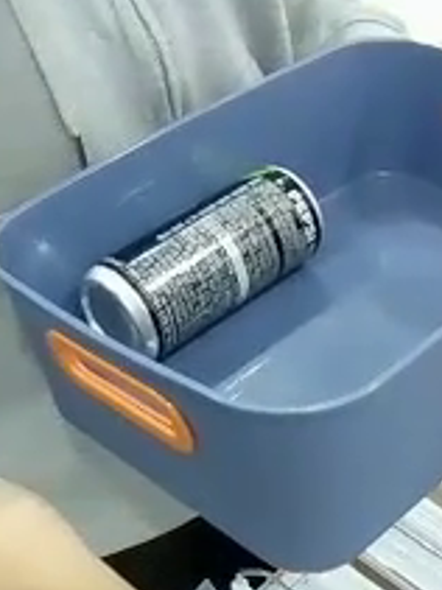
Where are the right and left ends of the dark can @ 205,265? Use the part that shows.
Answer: 316,199 and 97,334
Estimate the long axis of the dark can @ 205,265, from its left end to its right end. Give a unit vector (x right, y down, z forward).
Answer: x=0.72, y=-0.47, z=0.52
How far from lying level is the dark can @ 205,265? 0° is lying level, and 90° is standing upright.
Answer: 4°.
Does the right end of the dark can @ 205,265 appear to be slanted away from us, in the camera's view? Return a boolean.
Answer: True
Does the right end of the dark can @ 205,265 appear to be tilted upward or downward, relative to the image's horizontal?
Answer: Up.
